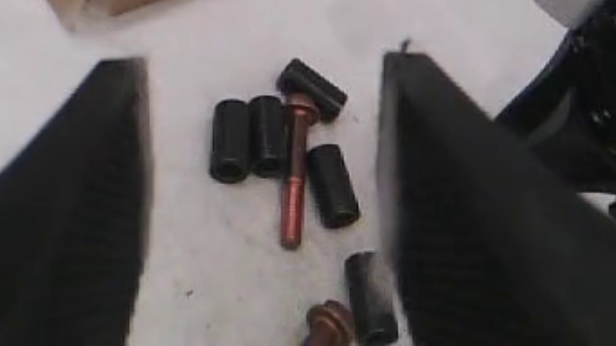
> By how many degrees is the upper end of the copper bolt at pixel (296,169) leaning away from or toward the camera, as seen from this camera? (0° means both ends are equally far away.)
away by 32°
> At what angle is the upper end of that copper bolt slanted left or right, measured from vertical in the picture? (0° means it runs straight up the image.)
right by 5°
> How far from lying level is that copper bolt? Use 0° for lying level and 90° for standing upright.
5°
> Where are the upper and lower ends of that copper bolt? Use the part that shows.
(302,94) and (289,249)
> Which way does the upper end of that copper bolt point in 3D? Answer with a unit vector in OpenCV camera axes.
[0.08, -0.85, 0.52]
